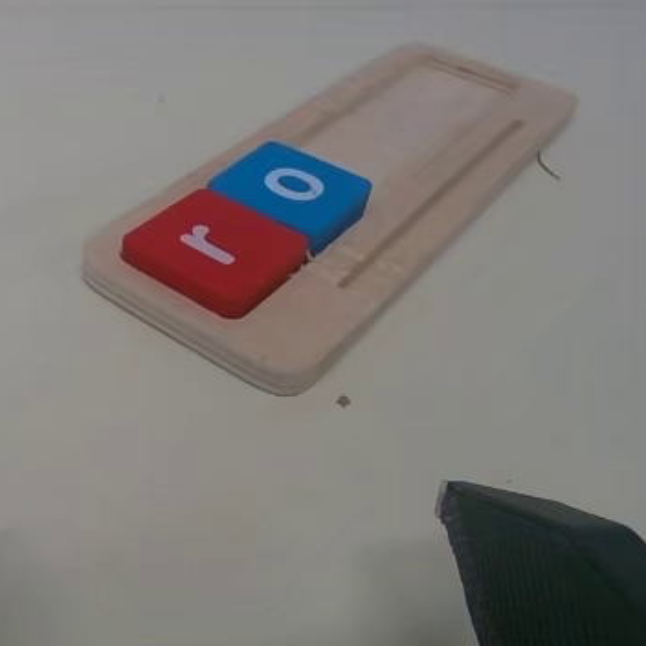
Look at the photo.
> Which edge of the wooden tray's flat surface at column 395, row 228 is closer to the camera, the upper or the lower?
Lower
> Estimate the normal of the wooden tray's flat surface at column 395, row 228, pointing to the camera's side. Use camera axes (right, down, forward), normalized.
(0.20, -0.78, -0.60)
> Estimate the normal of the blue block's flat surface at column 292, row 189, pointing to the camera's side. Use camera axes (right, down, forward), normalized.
(0.23, -0.75, -0.62)
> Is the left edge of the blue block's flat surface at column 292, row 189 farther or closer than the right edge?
Closer
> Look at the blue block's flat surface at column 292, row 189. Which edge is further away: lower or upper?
Upper
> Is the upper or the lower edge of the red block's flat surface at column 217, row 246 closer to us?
Lower
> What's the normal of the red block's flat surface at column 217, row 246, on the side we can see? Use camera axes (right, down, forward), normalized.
(0.22, -0.74, -0.63)
